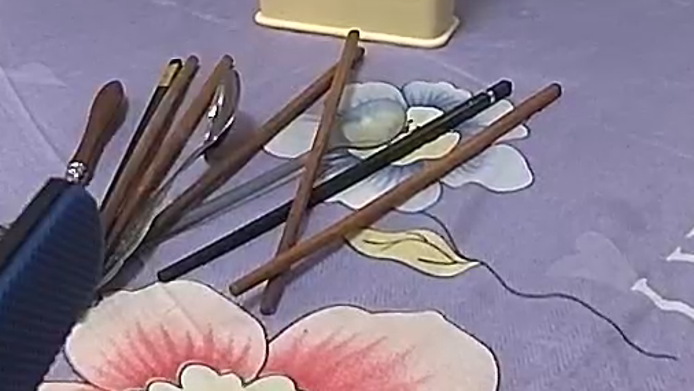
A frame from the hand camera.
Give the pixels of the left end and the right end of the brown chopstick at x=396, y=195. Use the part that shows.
x=231, y=295 and x=559, y=87

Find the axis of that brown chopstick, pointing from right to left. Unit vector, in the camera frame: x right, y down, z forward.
x=-0.66, y=0.39, z=-0.65

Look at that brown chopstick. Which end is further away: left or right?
right

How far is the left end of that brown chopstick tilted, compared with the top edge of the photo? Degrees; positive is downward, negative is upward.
32

